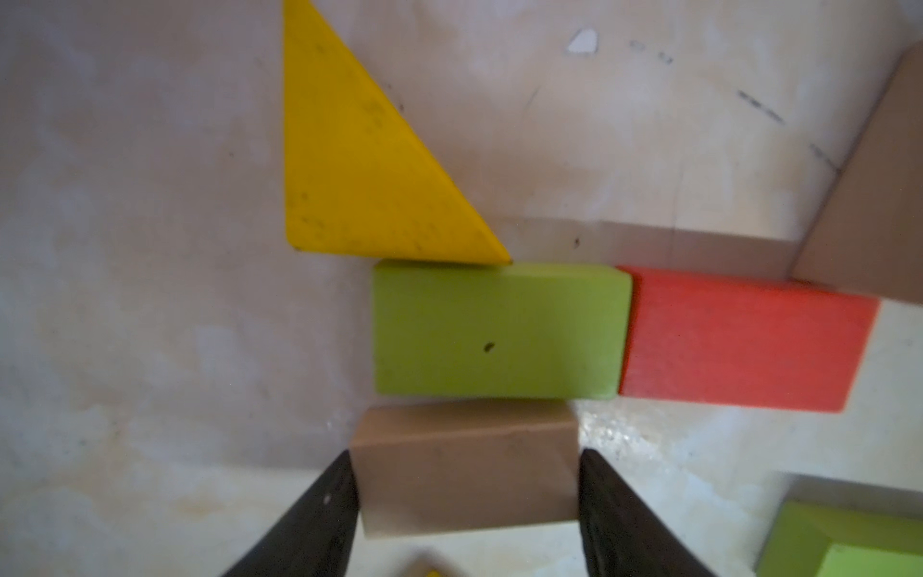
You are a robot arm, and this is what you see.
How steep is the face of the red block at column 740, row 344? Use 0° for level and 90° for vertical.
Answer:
1°
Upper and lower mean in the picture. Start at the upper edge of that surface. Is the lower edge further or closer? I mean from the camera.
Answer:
further
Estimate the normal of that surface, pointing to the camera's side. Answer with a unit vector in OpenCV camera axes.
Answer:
[-0.01, 0.24, -0.97]
